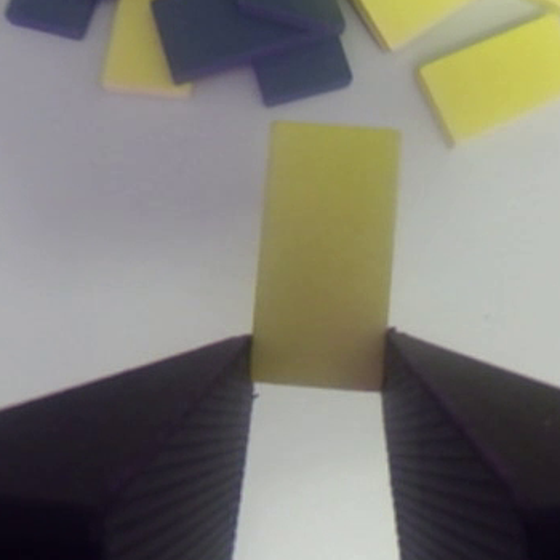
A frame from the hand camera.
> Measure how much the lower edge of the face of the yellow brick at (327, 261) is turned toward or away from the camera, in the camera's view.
toward by 2°
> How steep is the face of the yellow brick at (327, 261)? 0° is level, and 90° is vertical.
6°
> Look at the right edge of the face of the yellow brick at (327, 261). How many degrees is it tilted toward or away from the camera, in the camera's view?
0°
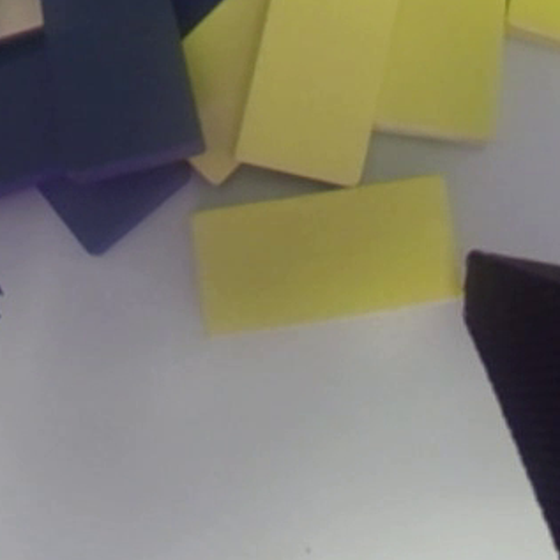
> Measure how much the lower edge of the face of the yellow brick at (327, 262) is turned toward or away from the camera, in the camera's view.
toward by 2°
